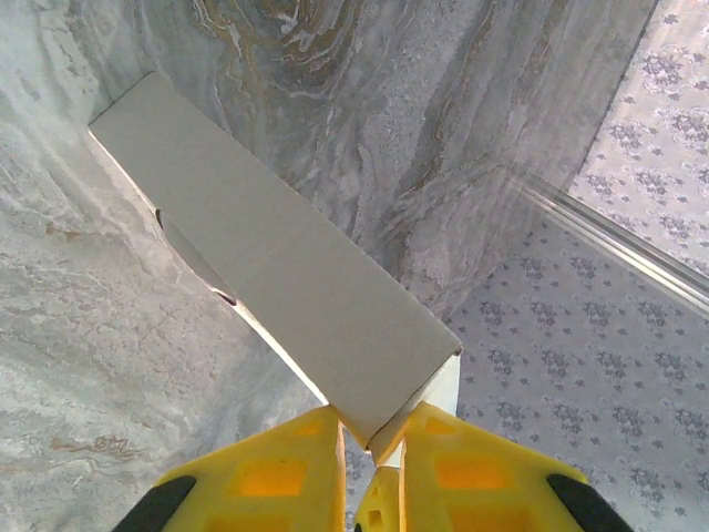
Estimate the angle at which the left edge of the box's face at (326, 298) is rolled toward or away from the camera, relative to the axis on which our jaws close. 7 degrees away.
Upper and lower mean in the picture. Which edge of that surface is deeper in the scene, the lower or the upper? Upper.
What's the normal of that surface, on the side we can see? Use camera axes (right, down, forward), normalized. [-0.14, -0.38, -0.91]
